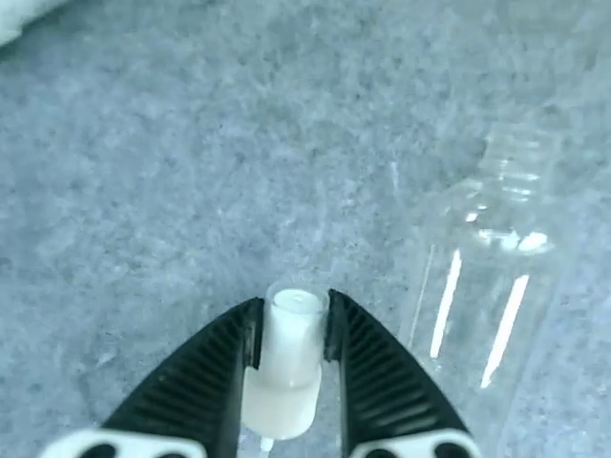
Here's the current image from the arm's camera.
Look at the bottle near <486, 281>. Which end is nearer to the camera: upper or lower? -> Upper.
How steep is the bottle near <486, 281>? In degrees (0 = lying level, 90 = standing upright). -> 0°.
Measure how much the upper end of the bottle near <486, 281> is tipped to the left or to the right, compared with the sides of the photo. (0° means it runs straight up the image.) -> 13° right.
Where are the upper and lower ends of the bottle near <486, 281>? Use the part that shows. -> <521, 124> and <450, 442>
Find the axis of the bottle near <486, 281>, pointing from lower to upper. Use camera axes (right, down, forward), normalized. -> x=0.05, y=-0.93, z=-0.36
